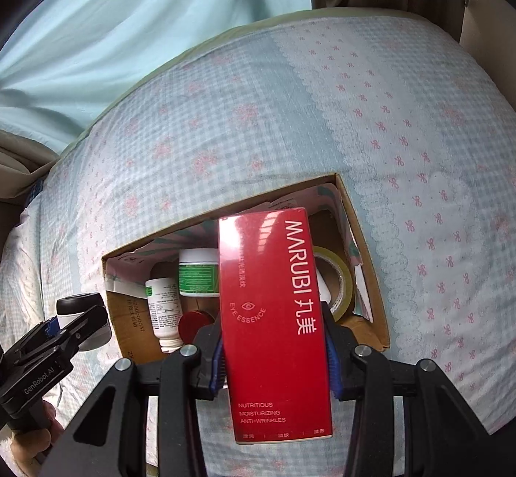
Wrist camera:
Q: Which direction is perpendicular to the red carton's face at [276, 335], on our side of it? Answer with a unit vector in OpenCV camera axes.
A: [-0.14, -0.33, -0.93]
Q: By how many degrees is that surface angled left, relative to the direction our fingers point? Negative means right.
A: 5
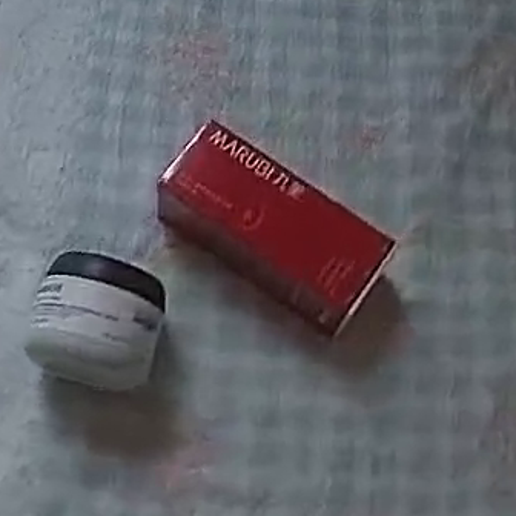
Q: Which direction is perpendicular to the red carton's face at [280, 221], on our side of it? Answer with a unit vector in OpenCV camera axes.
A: [0.06, -0.29, -0.95]
